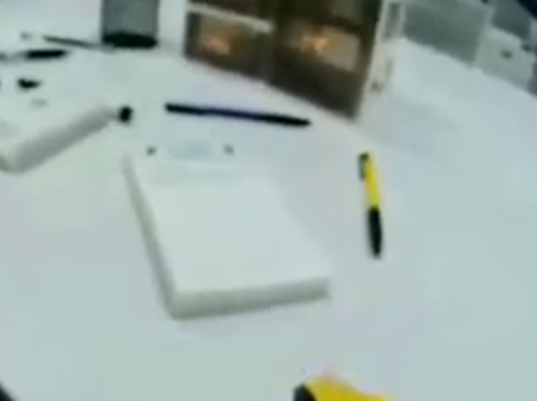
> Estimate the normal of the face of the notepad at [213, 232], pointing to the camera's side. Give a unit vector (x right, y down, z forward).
x=0.24, y=-0.81, z=-0.53
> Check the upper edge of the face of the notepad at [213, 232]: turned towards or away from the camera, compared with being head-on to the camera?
Away from the camera.
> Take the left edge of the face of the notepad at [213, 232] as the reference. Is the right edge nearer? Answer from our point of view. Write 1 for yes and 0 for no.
0
